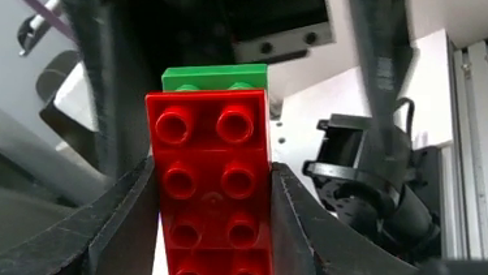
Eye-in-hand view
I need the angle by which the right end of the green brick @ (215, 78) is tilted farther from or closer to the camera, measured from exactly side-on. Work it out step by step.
Ends: right (267, 74); left (162, 81)
Axis, left to right (right, down, forward): [1.00, -0.06, -0.07]
Result: 7° closer to the camera.

